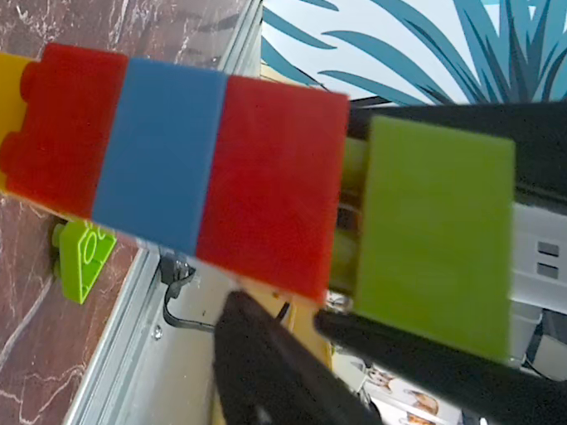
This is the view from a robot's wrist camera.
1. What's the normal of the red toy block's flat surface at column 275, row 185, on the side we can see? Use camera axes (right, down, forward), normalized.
(0.08, -0.11, -0.99)
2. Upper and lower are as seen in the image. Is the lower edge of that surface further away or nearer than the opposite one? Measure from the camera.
Nearer.
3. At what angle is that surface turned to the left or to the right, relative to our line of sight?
Right by 4 degrees.
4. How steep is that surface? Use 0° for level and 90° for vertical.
83 degrees.
